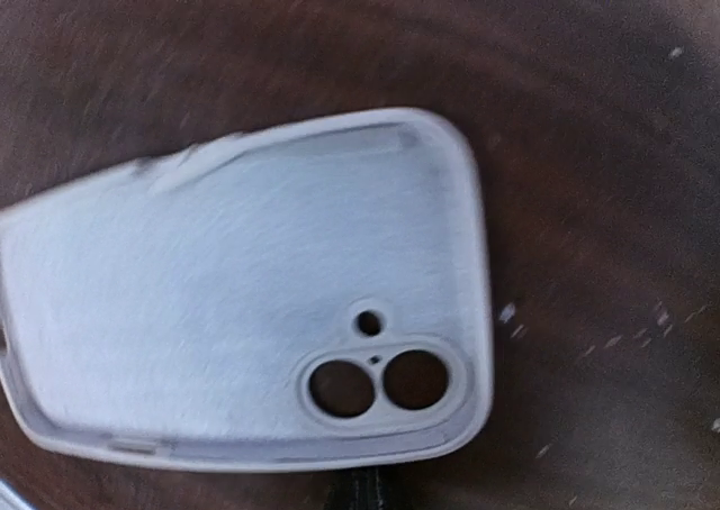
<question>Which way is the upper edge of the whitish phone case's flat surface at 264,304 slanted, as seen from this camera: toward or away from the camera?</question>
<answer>Toward.</answer>
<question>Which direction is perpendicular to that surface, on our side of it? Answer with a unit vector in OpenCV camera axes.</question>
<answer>x=-0.04, y=0.11, z=-0.99</answer>
